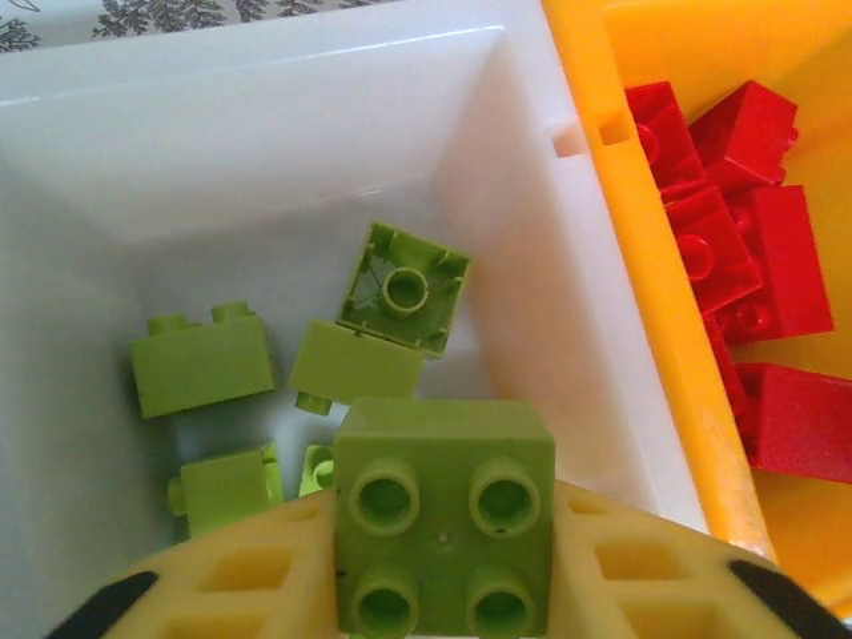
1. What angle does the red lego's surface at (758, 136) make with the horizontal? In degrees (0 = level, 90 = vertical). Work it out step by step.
Normal (right, down, forward): (0.15, -0.11, -0.98)
Up: (0.16, -0.11, -0.98)
Result: 0°
